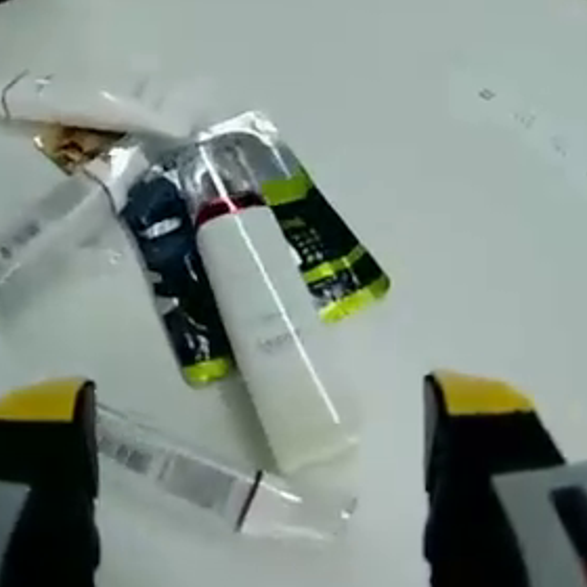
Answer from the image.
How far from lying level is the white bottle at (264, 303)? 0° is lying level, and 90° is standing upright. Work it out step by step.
Ends: upper (207, 143); lower (324, 461)
Axis, lower to upper (right, down, forward): [-0.35, -0.86, 0.37]
Up: [0.11, -0.45, -0.89]
Result: 1 degree
